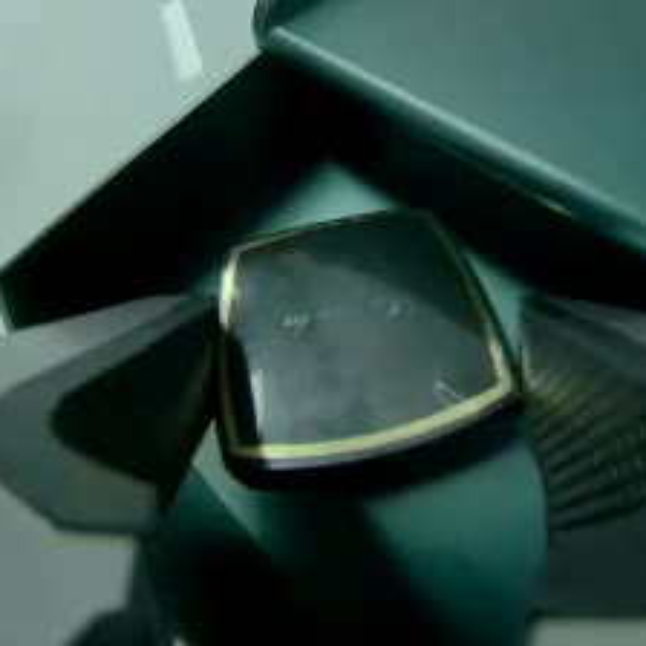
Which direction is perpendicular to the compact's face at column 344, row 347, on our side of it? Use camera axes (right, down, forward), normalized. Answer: (-0.19, -0.30, -0.94)
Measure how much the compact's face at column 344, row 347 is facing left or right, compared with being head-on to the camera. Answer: Left by 9 degrees
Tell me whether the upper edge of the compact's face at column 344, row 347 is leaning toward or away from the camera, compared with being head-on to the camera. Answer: Away
